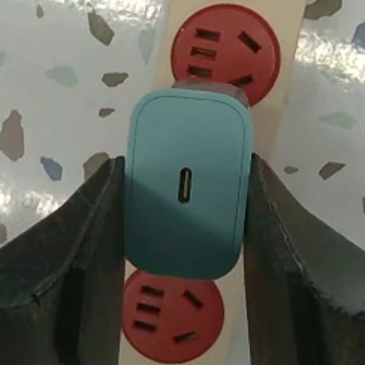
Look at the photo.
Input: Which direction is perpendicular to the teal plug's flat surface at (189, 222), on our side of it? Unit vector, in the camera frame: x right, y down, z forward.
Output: x=-0.15, y=0.15, z=-0.98
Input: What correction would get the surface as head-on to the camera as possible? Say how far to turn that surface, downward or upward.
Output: Turn it up by 13 degrees.
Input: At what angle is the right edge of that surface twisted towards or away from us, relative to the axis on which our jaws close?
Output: Towards by 8 degrees.
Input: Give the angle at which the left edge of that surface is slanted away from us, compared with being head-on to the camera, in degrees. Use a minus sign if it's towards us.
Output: 8
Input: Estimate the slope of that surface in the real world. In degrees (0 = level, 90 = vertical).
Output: 1 degree.
